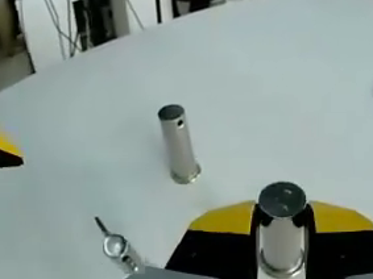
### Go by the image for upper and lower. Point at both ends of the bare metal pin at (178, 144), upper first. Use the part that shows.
(169, 104) and (188, 183)

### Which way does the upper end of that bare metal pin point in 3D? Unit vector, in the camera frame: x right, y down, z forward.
(-0.14, -0.76, -0.63)

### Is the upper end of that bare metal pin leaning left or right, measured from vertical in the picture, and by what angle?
13° left.

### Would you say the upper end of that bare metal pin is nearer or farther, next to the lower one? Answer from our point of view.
Nearer.

